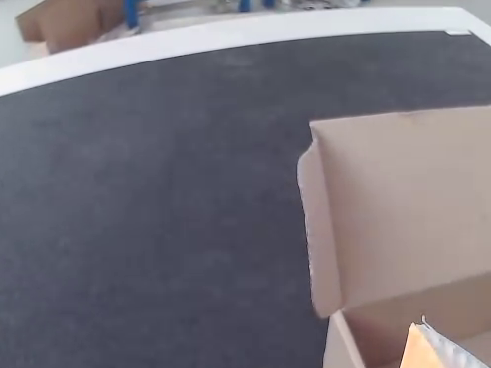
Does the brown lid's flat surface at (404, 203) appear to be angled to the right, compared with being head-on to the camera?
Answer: yes
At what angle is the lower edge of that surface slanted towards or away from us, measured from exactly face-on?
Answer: 6 degrees towards
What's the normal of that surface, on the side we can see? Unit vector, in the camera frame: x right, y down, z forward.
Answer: [0.12, -0.13, -0.98]
